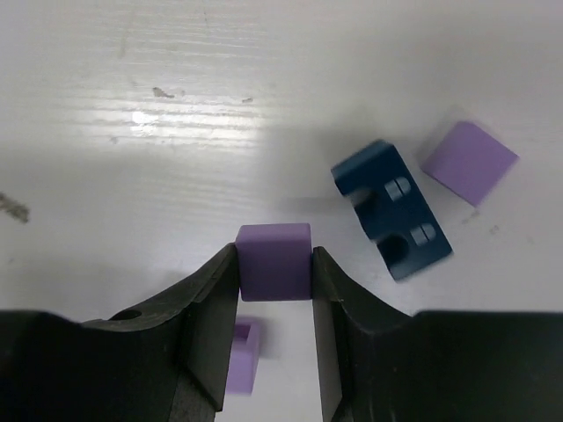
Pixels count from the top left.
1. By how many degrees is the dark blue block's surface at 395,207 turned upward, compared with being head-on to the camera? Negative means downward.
-18
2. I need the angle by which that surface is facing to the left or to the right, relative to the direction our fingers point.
4° left
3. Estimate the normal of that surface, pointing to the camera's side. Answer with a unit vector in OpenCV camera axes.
x=-0.09, y=0.30, z=-0.95
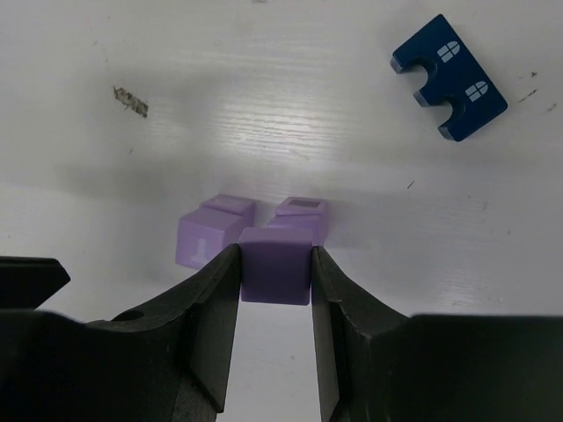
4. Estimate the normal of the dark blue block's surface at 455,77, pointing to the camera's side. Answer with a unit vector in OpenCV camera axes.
x=-0.25, y=0.25, z=-0.94
